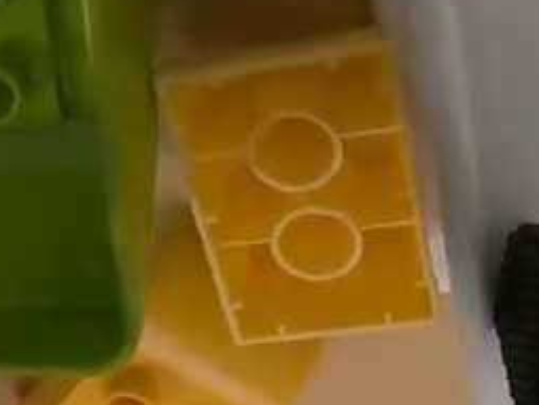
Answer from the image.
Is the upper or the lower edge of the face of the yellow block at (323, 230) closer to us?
upper

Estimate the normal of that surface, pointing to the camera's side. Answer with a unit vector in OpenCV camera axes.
[-0.08, 0.60, -0.80]

